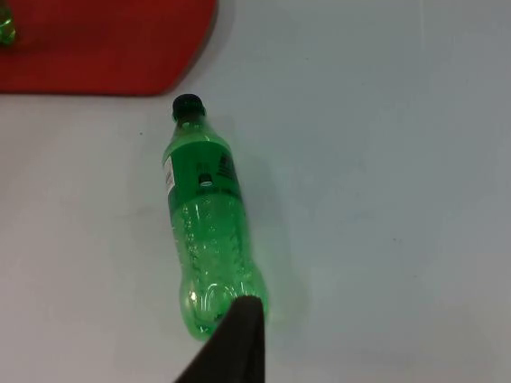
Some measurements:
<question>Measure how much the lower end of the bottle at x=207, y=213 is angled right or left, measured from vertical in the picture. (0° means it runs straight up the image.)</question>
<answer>right by 9°</answer>
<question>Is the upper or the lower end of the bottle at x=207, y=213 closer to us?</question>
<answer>lower</answer>
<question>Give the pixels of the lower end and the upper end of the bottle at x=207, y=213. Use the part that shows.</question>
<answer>x=225, y=335 and x=188, y=94</answer>
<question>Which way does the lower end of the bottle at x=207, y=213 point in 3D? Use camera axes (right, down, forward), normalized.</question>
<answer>(0.17, 0.71, -0.69)</answer>
